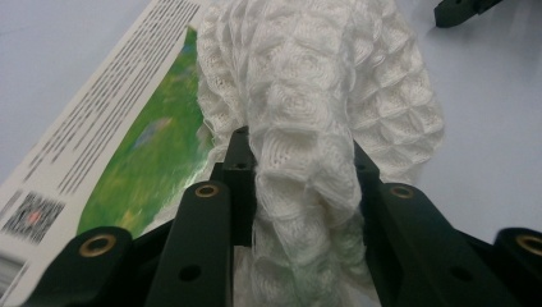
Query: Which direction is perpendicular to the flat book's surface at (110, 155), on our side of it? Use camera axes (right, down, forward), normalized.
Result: [0.09, -0.41, -0.91]
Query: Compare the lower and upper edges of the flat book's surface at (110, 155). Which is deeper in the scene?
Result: Upper.
